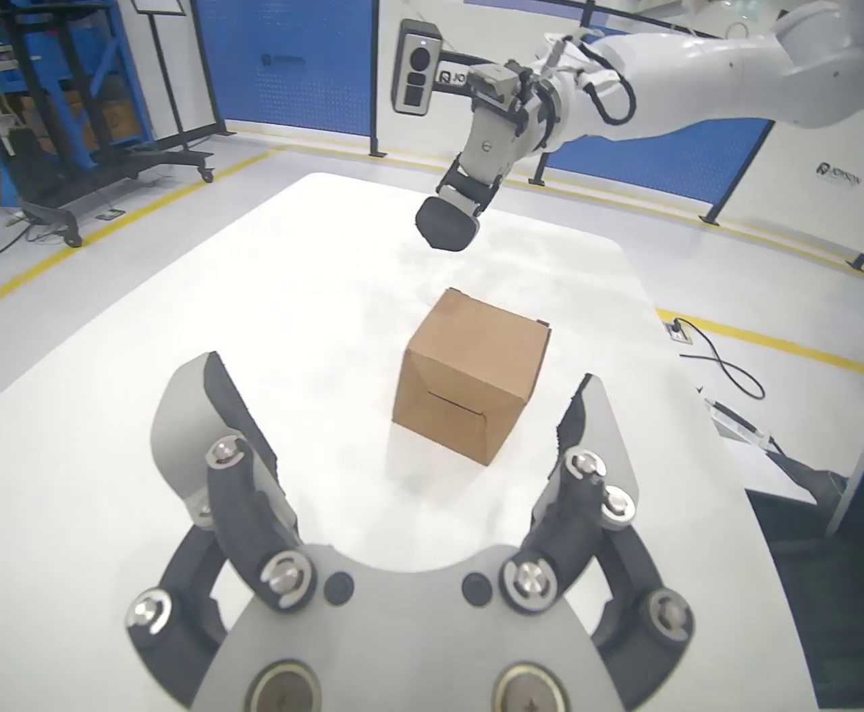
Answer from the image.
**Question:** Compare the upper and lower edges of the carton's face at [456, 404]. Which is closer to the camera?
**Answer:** The upper edge

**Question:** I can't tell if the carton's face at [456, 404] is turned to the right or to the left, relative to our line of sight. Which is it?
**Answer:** To the left

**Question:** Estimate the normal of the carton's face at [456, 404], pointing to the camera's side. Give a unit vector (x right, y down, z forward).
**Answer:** [-0.39, 0.58, -0.72]

